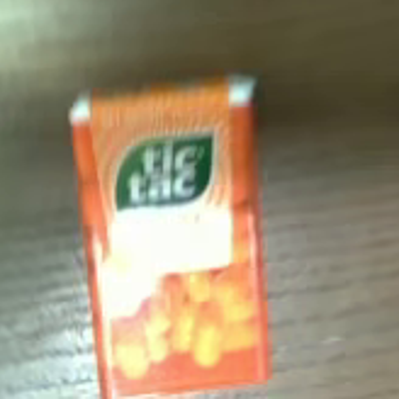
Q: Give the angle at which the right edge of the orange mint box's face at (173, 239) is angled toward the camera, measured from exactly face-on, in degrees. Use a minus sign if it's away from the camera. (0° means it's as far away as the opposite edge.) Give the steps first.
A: Normal (right, down, forward): (0.12, 0.29, -0.95)
Result: -5
